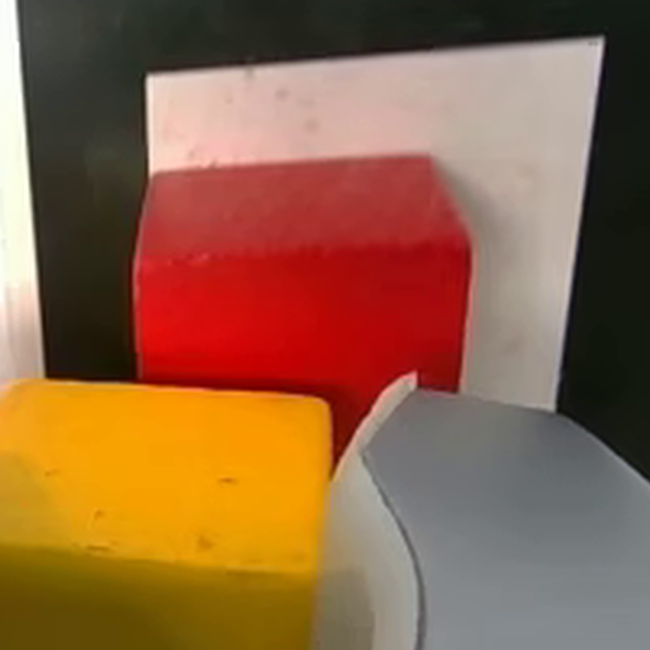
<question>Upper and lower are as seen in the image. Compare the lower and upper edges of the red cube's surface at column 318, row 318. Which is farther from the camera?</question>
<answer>The lower edge</answer>
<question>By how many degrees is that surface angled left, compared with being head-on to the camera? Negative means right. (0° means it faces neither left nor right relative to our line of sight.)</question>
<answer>-2</answer>
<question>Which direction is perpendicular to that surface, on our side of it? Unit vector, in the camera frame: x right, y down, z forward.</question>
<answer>[0.04, 0.21, -0.98]</answer>
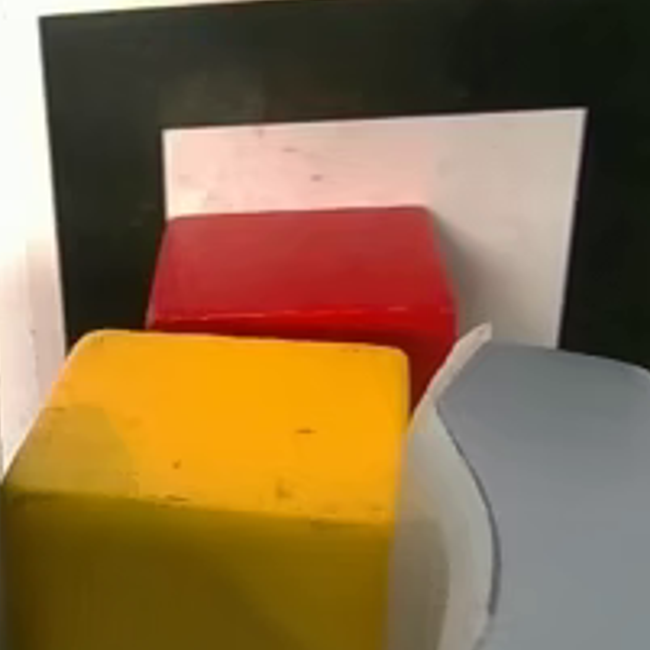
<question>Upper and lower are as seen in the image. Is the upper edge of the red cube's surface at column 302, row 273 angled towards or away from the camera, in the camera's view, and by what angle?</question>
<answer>Away from the camera by 70°</answer>
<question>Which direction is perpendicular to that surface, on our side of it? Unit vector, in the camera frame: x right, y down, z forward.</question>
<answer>[0.00, -0.92, -0.38]</answer>
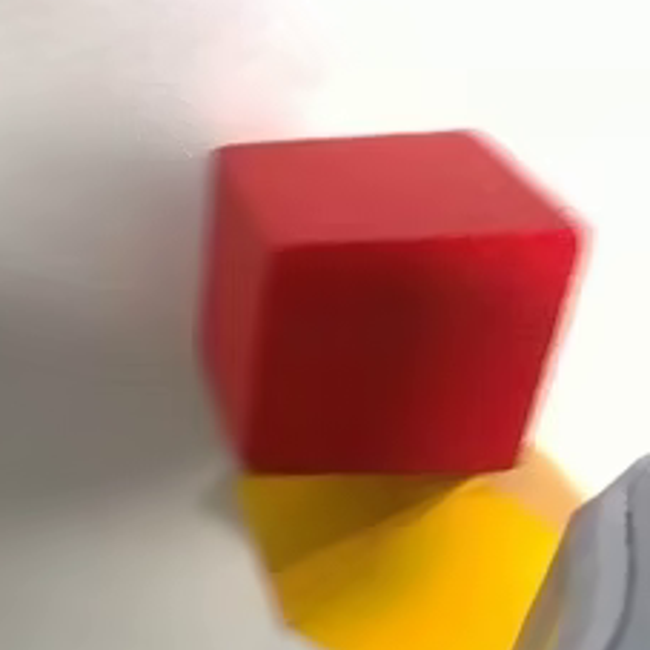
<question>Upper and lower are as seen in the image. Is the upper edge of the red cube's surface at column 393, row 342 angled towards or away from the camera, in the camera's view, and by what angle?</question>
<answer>Towards the camera by 31°</answer>
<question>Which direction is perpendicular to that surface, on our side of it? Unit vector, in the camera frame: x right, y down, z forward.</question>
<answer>[0.25, 0.48, -0.84]</answer>
